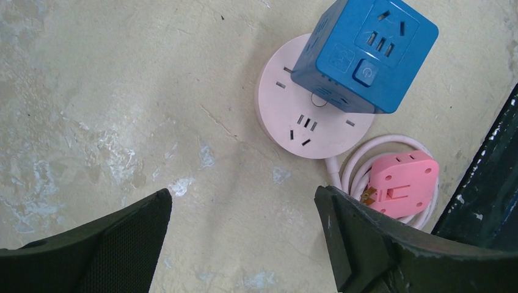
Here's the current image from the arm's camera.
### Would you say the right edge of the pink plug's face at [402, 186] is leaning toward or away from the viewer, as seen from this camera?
away

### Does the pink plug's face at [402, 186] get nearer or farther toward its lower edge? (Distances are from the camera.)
farther

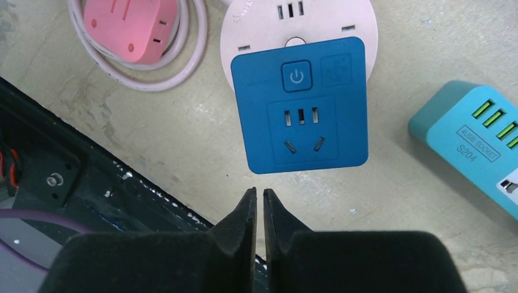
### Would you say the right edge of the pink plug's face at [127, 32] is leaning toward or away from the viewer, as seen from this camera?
toward

